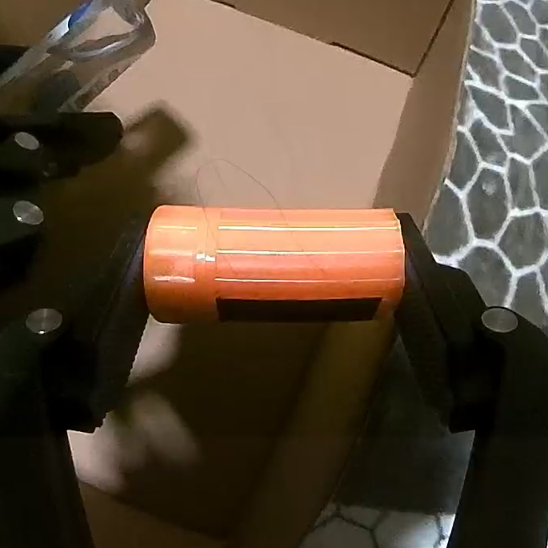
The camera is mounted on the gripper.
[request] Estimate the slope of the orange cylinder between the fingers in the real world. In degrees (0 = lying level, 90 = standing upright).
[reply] 3 degrees
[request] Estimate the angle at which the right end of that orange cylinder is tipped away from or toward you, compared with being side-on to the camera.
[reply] 3 degrees away from me
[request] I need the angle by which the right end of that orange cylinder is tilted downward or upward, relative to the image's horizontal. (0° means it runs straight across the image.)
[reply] 1 degree downward
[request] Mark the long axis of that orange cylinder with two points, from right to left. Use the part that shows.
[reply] (404, 266) and (143, 262)
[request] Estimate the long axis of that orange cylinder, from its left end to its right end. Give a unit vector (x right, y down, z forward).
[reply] x=1.00, y=0.02, z=0.05
